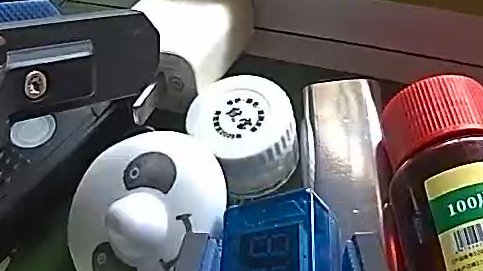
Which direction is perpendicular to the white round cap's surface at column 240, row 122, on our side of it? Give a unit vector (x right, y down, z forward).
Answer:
x=-0.15, y=-0.59, z=-0.79
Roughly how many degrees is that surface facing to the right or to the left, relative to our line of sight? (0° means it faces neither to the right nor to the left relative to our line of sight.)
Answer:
11 degrees left
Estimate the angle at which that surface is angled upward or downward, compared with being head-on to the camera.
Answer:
38 degrees up
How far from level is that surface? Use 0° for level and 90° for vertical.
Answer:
1 degree
